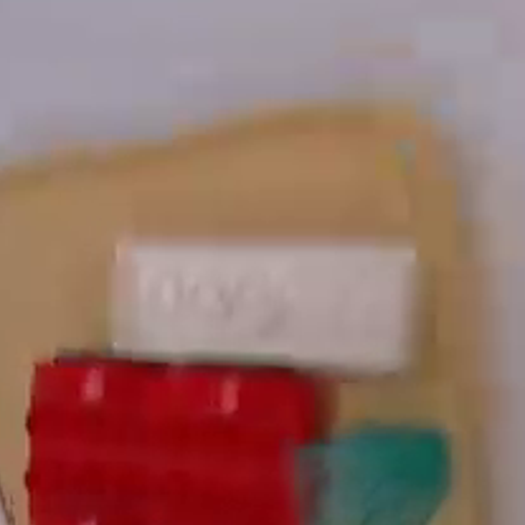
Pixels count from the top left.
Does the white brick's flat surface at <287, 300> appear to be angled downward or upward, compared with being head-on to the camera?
Up
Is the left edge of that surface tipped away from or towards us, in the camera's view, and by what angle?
Away by 35 degrees
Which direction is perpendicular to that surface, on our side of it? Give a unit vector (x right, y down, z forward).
(-0.58, -0.20, -0.79)
